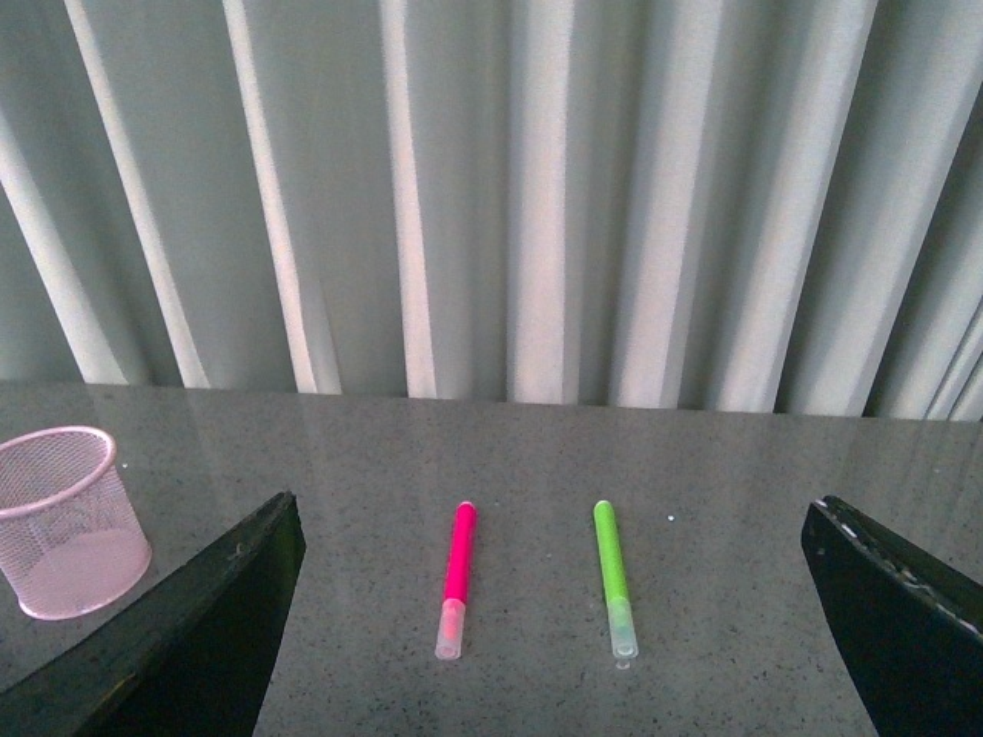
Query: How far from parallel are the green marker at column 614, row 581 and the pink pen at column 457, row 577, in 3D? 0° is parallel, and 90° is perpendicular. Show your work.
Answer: Ends: upper column 602, row 501; lower column 627, row 668
Axis, lower to upper (right, down, forward): (0.05, -0.49, 0.87)
Other ends: upper column 467, row 501; lower column 446, row 660
Other axis, lower to upper: (0.05, -0.48, 0.87)
Result: 0 deg.
